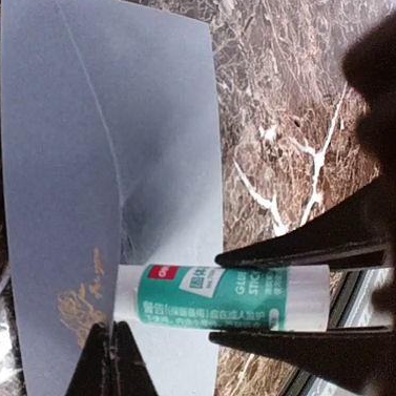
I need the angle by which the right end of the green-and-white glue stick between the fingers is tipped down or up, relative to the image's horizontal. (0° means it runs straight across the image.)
4° down
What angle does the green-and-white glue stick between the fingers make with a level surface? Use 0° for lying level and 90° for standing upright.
59°
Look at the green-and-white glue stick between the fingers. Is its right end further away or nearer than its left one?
nearer
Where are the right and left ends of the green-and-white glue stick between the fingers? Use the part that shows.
(329, 302) and (116, 288)
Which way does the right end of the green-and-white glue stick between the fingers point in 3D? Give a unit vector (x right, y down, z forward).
[0.96, -0.01, -0.27]
